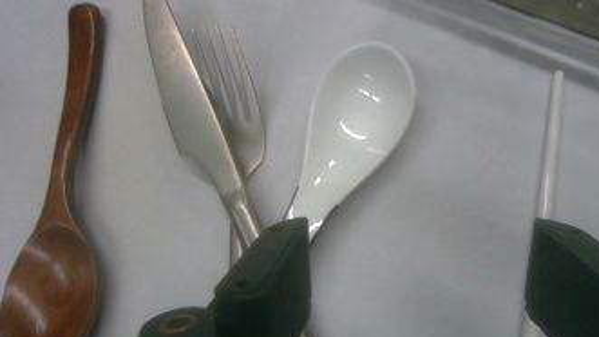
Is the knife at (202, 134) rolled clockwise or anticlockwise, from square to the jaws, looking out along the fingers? Anticlockwise
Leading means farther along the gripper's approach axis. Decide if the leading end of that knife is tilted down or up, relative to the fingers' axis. Up
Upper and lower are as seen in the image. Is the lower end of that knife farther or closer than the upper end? Closer
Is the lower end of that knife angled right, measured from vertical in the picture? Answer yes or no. Yes
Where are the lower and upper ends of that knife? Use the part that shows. (251, 244) and (143, 1)
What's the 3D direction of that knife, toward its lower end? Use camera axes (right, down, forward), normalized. (0.40, 0.85, -0.35)
